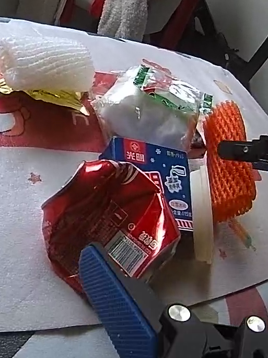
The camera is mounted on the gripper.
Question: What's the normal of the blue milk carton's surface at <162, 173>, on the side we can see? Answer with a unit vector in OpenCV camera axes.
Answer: [0.47, -0.41, -0.78]

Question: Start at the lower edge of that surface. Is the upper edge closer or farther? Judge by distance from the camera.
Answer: farther

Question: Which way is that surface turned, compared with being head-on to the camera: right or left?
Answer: right

